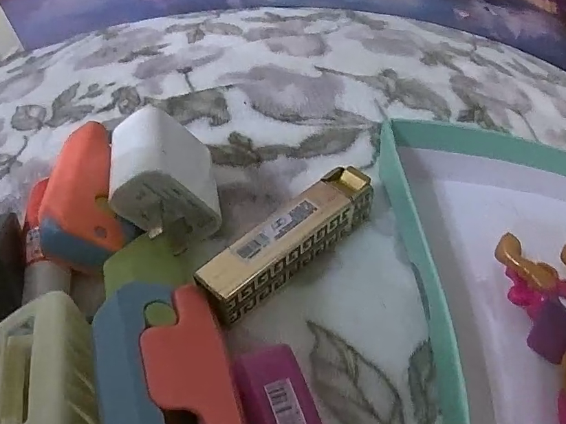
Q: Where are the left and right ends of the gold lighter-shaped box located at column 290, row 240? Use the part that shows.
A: column 211, row 305 and column 369, row 177
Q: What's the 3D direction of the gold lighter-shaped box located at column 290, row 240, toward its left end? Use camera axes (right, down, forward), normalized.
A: [-0.68, 0.54, -0.49]
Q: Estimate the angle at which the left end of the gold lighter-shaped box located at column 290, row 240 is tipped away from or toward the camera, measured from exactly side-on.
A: Toward the camera by 30°
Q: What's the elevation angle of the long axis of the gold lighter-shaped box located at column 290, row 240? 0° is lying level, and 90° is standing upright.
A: 0°
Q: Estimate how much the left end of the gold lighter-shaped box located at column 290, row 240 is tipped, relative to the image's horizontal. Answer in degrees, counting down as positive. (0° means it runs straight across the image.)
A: 39
